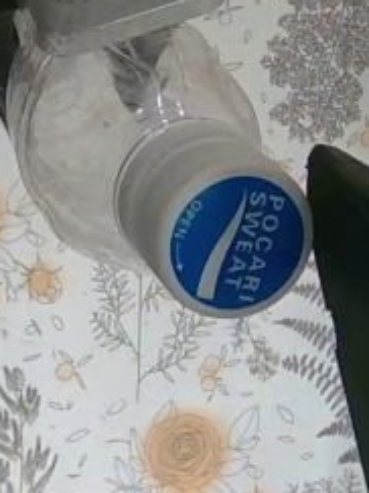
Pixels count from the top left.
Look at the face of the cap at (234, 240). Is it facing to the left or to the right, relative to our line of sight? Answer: Right.
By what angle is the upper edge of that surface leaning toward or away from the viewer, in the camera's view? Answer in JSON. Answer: {"direction": "toward", "degrees": 24}
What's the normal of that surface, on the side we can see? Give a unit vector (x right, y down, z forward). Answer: [0.28, 0.39, -0.88]
